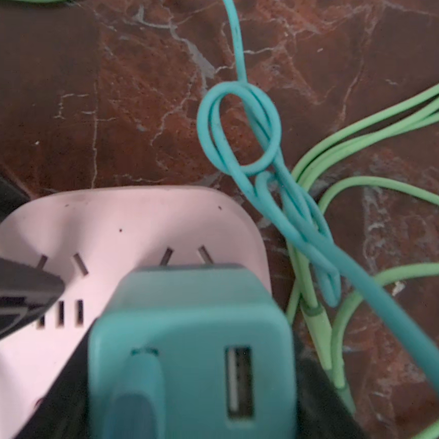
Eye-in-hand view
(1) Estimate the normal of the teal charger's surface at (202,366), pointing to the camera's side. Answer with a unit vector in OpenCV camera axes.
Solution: (0.09, 0.03, -1.00)
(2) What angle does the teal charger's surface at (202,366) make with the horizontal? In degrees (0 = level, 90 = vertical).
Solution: 6 deg.
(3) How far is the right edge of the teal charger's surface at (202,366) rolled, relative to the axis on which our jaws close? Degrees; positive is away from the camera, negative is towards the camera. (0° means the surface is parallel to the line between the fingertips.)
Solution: -1
